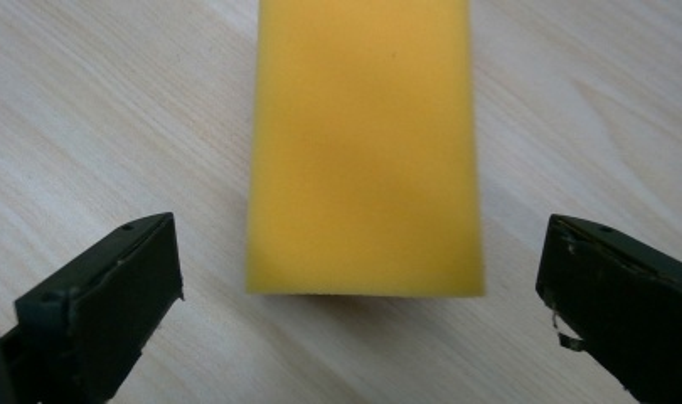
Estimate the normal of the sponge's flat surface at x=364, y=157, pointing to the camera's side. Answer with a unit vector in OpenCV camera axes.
x=0.05, y=-0.18, z=-0.98

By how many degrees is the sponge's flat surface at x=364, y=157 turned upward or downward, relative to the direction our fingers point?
Up by 28°.

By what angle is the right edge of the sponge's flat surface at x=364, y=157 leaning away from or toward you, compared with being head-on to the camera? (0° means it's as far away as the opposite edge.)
Away by 7°.

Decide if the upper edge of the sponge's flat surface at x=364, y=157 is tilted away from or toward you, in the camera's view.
Away.

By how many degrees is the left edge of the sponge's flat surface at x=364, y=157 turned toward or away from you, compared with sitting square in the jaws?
0°.

